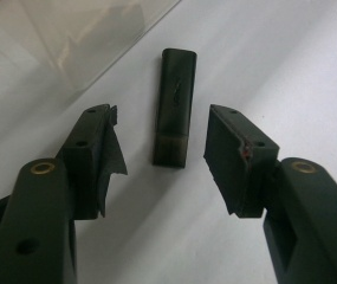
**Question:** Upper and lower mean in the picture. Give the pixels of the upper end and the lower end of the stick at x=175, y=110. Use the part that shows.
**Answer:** x=180, y=49 and x=169, y=167

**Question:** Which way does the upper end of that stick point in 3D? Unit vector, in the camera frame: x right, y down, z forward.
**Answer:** [0.09, -0.98, 0.17]

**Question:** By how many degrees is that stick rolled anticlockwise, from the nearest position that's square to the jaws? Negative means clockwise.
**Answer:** -7

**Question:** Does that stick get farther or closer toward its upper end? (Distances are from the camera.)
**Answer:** farther

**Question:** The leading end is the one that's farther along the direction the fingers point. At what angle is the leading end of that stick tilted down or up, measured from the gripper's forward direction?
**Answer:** up by 63 degrees

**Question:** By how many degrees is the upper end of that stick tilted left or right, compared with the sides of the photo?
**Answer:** right by 5 degrees

